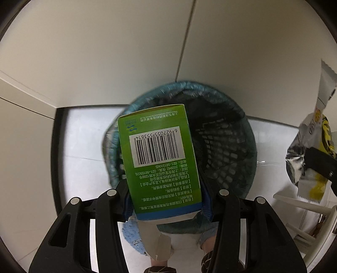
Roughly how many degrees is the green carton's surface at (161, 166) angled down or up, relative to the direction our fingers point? Up by 21 degrees.
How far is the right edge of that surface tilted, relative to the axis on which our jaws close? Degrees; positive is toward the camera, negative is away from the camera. 0
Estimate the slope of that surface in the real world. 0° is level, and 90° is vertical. 2 degrees.
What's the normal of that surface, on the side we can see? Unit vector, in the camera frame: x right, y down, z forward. (0.02, -0.11, -0.99)
